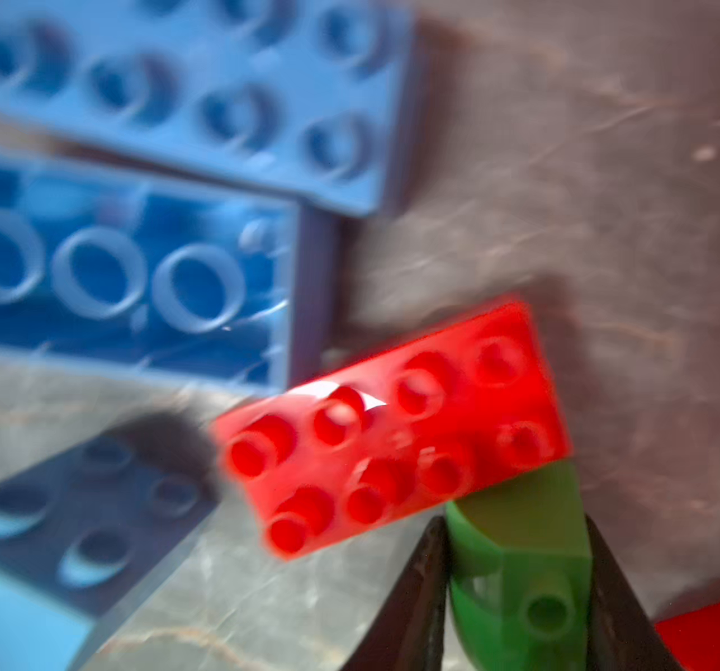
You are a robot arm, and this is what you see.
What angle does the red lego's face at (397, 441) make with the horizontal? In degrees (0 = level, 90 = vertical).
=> 2 degrees.
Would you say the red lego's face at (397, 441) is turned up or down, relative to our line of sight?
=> Down.
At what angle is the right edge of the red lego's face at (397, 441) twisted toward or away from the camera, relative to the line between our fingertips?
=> 4 degrees away.
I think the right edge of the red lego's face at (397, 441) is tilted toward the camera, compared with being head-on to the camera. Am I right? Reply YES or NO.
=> YES
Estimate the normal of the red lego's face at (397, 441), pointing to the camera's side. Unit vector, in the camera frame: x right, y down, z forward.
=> (-0.28, 0.18, -0.94)
